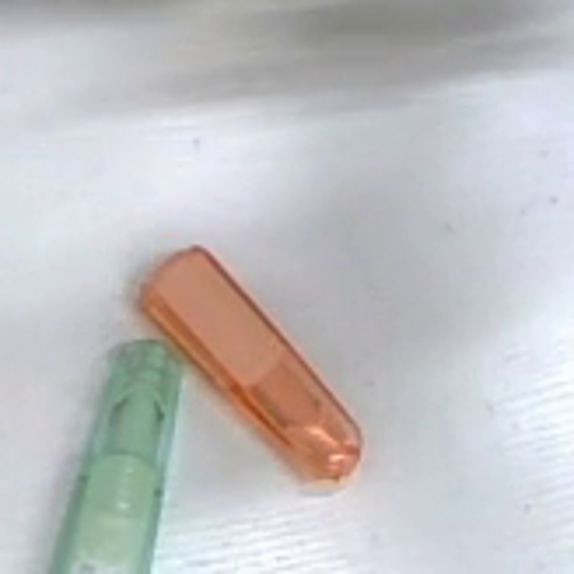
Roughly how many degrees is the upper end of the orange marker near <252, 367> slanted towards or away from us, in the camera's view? 7° away
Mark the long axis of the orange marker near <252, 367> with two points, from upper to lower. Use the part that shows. <159, 267> and <349, 471>
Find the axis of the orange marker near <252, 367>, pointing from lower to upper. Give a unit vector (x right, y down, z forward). [-0.71, -0.69, 0.14]
